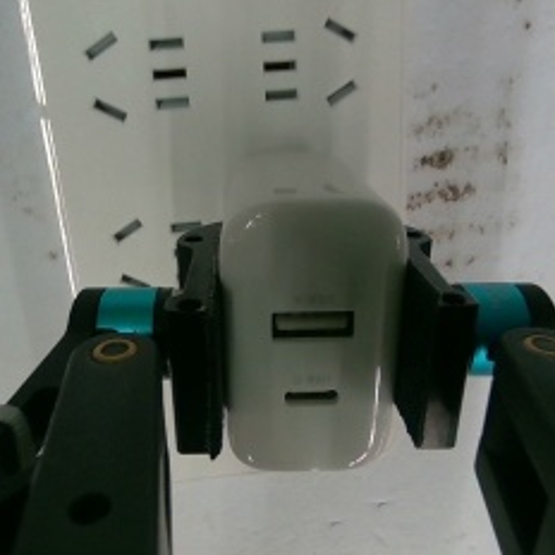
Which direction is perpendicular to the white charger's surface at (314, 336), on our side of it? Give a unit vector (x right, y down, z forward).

[0.09, 0.33, -0.94]

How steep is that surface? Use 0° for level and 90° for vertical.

3 degrees

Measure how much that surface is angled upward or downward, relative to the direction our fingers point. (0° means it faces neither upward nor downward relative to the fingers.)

0 degrees

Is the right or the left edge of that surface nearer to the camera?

left

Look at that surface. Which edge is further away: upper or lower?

lower

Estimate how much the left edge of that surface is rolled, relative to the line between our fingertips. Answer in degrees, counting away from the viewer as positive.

-2

